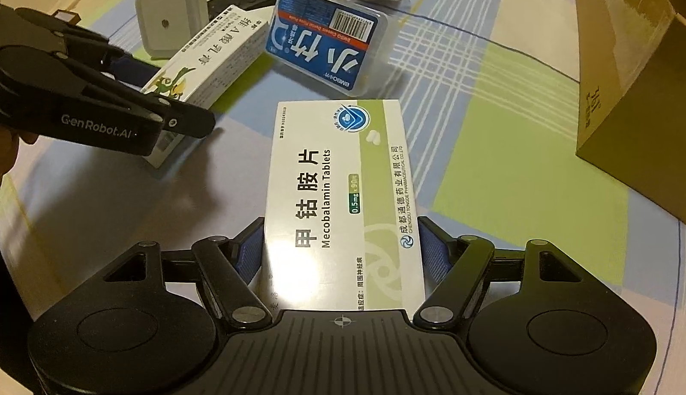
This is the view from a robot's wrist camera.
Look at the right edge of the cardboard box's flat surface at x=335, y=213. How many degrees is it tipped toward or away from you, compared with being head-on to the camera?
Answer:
1° toward
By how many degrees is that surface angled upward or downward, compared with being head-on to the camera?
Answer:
21° up
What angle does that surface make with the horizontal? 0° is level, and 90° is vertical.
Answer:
2°
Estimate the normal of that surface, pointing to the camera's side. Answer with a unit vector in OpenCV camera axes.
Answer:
[0.00, -0.41, -0.91]
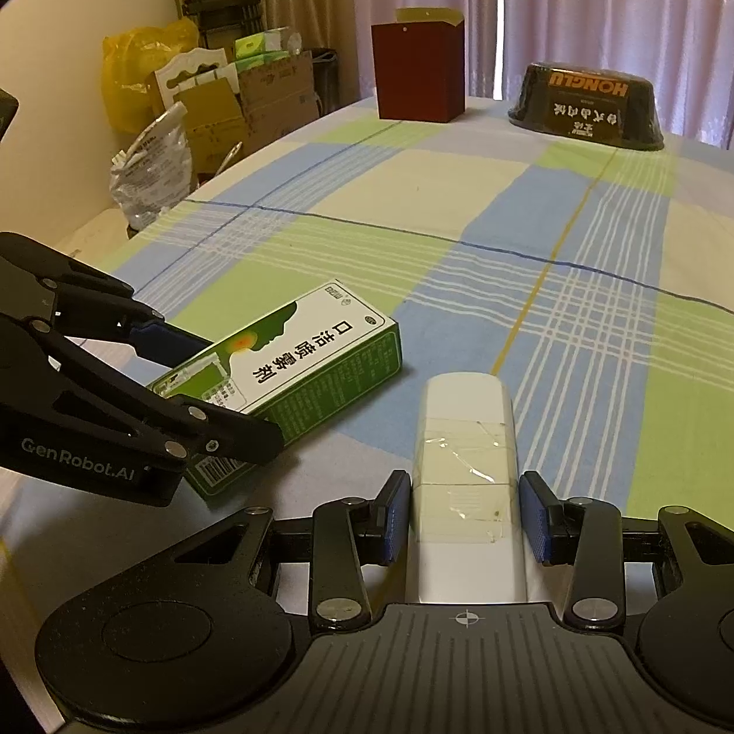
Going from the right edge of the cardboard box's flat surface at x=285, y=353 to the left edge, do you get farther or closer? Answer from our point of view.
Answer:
farther
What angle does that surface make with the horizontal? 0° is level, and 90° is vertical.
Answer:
3°
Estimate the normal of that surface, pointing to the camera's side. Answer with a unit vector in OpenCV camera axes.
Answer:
[-0.12, -0.69, -0.71]
